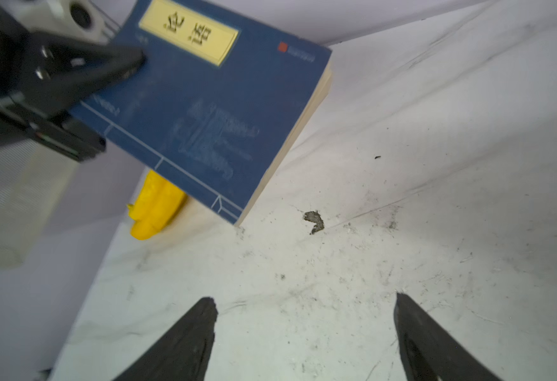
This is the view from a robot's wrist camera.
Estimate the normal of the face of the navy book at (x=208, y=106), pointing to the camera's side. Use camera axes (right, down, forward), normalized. (-0.17, -0.19, -0.97)
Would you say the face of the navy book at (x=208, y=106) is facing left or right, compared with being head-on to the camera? Left.
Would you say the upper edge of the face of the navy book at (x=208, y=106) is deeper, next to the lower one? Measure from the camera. Yes.
